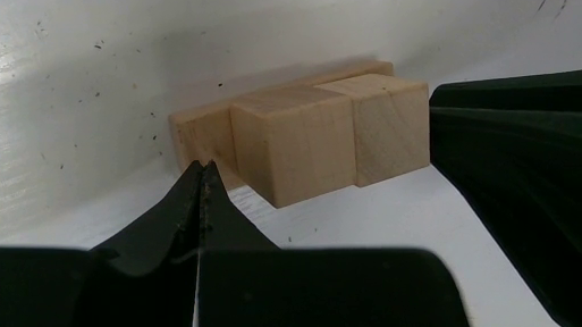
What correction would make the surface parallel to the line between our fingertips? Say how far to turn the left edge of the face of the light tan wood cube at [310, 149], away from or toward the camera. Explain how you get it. Normal (right, down, forward): (0.45, 0.22, -0.86)
Line between the fingertips: (0.99, 0.00, 0.15)
Result: turn it 18° away from the camera
